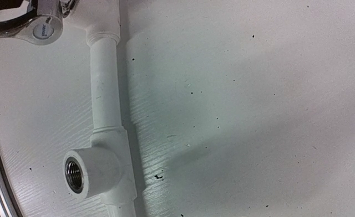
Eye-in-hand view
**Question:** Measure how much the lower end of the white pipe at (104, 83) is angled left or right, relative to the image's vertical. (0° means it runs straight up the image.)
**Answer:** Right by 3 degrees

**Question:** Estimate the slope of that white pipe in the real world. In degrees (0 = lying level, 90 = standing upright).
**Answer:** 2 degrees

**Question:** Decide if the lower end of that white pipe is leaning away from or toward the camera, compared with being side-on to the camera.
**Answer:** Toward

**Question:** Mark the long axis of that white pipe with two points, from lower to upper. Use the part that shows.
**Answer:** (108, 129) and (103, 37)

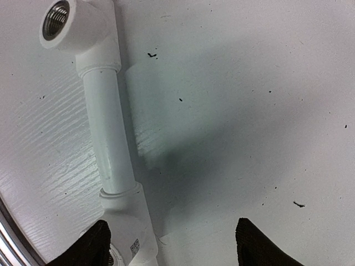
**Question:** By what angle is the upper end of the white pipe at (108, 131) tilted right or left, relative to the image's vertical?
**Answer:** Left by 10 degrees

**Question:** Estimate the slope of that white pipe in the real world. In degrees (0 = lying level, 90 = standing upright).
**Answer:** 1 degree

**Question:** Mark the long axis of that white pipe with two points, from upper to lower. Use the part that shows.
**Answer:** (99, 68) and (121, 192)

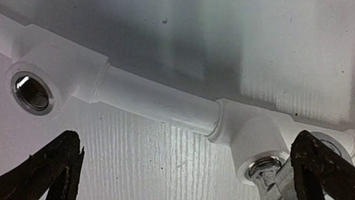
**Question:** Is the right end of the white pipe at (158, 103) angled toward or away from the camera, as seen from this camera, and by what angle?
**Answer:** Away by 7 degrees

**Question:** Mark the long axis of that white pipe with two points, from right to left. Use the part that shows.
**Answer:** (216, 122) and (101, 80)

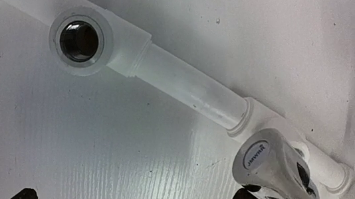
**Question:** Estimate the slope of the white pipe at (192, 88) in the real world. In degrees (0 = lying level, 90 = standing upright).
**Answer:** 2 degrees

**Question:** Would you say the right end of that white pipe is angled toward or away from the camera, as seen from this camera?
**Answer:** Away

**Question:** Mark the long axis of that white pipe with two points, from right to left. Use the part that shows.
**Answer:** (241, 119) and (142, 58)

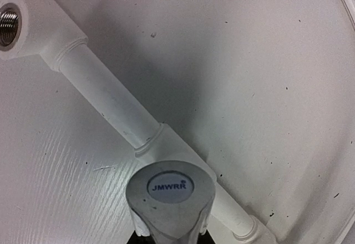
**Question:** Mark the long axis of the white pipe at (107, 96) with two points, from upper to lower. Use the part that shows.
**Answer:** (67, 52) and (149, 140)

